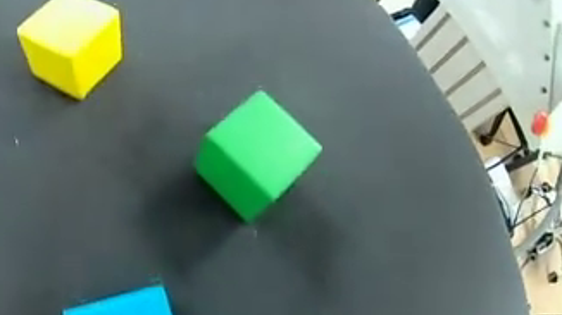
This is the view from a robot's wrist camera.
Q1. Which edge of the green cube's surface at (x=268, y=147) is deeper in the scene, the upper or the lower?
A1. Upper.

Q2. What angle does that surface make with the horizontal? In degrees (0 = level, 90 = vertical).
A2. 1°.

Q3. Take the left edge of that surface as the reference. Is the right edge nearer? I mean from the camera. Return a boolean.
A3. False

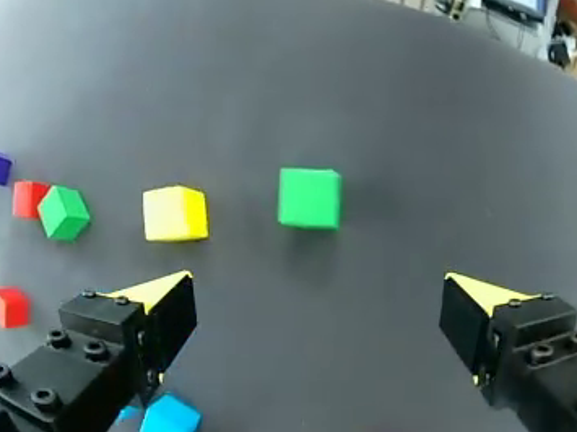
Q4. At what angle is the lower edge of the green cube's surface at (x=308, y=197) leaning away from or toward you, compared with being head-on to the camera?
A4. Toward by 8°.

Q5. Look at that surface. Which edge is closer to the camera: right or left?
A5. Right.

